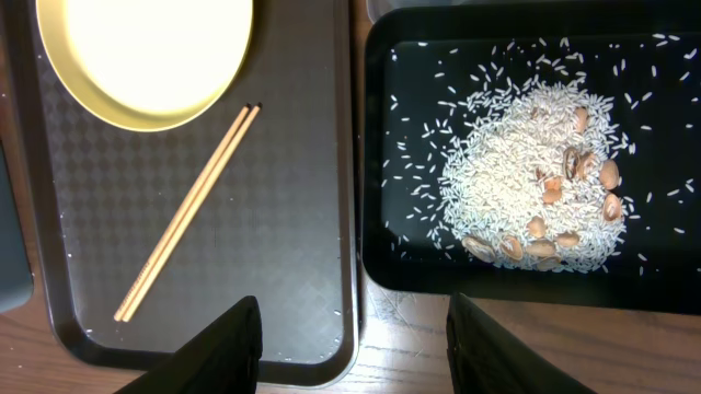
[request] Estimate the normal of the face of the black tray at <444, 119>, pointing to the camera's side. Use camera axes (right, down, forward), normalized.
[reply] x=-0.17, y=0.15, z=-0.97
